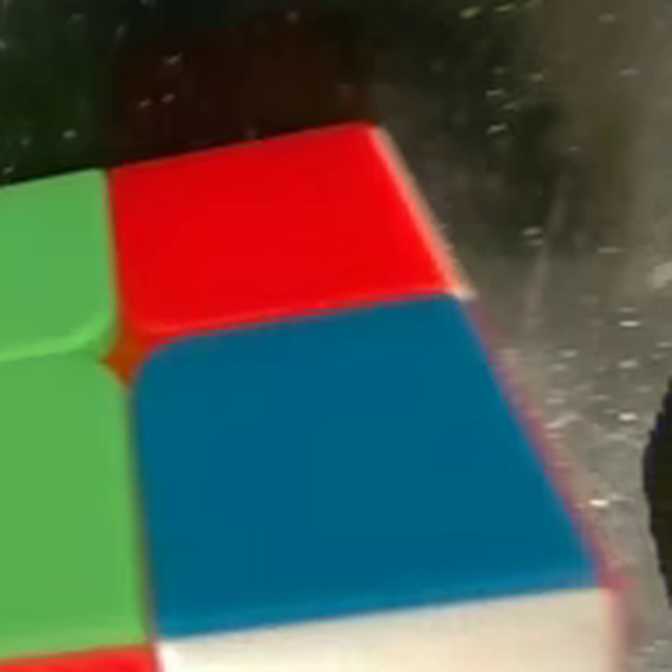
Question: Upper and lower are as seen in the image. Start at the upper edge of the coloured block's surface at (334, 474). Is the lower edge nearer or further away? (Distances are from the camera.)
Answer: Nearer

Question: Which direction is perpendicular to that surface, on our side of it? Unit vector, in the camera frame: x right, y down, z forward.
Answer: x=-0.09, y=-0.75, z=-0.66

